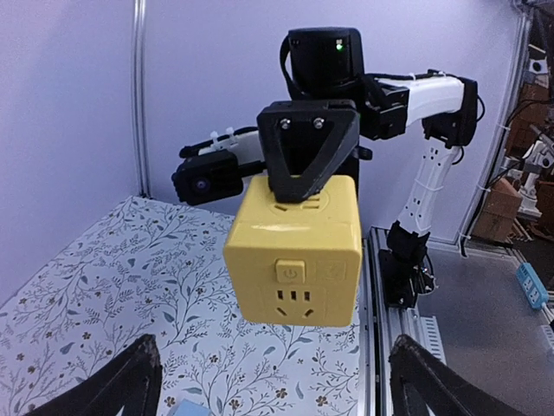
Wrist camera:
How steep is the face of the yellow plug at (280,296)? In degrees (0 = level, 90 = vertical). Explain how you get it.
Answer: Normal (right, down, forward): x=-0.16, y=0.55, z=-0.82
Up: x=0.10, y=-0.87, z=-0.49
Result: 85°.
